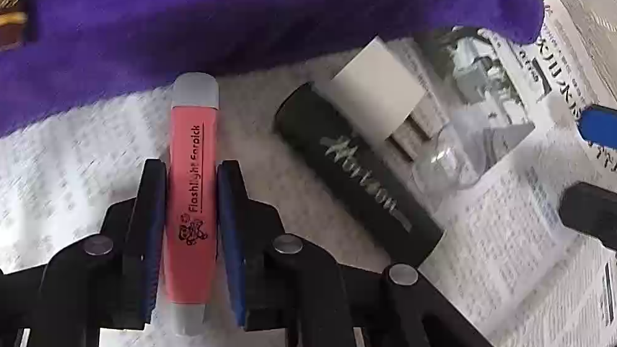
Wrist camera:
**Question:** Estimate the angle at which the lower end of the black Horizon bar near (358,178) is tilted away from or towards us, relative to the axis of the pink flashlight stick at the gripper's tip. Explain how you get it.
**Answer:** Ends: lower (428,257); upper (285,100)
Axis, upper to lower (right, down, forward): x=0.68, y=0.73, z=0.08
Other ends: lower (187,323); upper (193,73)
Other axis, upper to lower: x=0.07, y=0.98, z=-0.17
Result: Away by 19°.

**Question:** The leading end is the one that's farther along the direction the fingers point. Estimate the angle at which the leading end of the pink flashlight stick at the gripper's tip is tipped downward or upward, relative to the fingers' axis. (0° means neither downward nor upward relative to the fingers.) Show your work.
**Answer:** Ends: upper (193,73); lower (187,323)
Axis, lower to upper (right, down, forward): x=-0.07, y=-0.98, z=0.17
Fingers: x=-0.29, y=-0.50, z=0.82
Result: Up by 49°.

